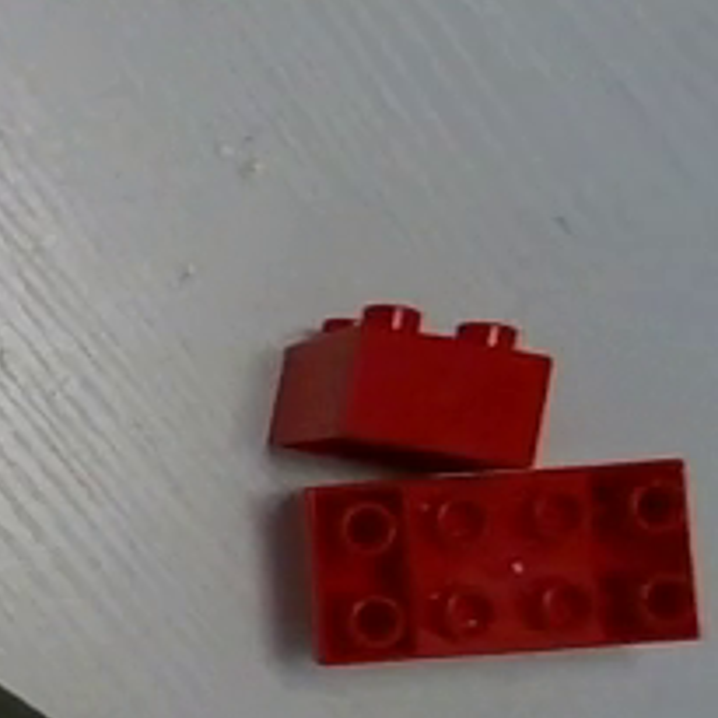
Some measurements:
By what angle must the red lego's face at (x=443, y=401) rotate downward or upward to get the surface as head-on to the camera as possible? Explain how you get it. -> Normal (right, down, forward): x=0.42, y=-0.13, z=-0.90
Result: Turn it down by 6°
